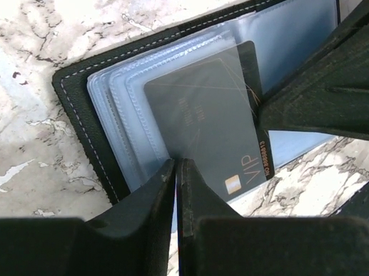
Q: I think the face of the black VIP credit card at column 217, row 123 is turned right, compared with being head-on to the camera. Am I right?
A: yes
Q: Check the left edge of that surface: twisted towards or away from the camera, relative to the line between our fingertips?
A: towards
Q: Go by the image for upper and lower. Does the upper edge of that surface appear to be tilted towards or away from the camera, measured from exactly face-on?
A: towards
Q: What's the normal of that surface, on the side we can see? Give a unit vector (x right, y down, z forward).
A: x=0.41, y=0.35, z=-0.84
